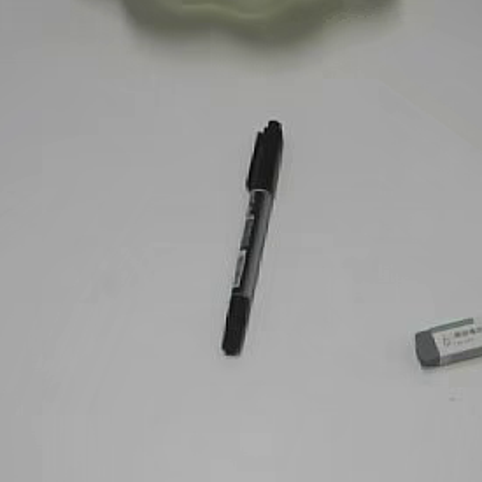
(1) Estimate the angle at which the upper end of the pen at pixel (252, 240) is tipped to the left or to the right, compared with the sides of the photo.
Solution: to the right by 11°
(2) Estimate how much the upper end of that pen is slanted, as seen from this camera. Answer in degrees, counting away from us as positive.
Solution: 38
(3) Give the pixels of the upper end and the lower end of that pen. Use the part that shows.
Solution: (274, 121) and (230, 355)
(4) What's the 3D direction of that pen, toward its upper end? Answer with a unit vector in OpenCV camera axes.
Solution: [0.16, -0.78, 0.60]
